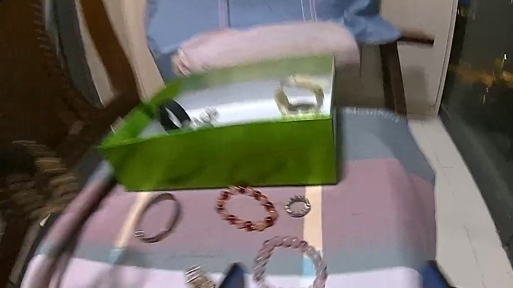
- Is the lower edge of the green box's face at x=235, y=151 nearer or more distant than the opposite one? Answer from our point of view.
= more distant
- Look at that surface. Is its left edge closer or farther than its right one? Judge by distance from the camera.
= farther
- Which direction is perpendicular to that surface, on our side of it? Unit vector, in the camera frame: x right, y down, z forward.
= x=-0.23, y=0.57, z=-0.79
